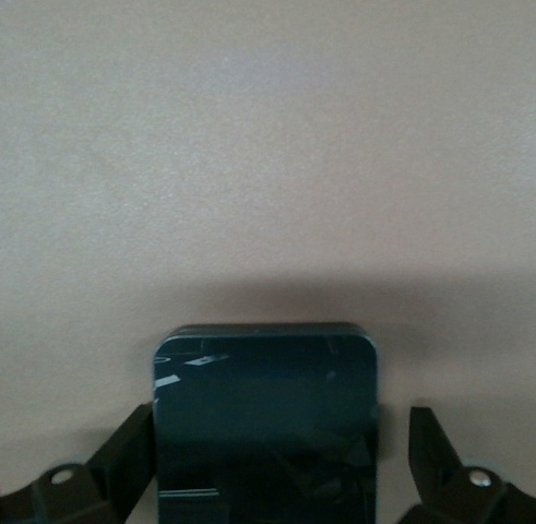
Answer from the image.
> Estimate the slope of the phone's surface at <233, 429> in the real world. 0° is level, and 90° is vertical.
2°
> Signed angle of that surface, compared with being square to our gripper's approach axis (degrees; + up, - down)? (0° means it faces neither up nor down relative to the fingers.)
6
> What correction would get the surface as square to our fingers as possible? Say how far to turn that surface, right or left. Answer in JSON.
{"turn": "left", "degrees": 5}
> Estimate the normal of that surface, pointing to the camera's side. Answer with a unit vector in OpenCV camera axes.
x=-0.01, y=0.01, z=-1.00
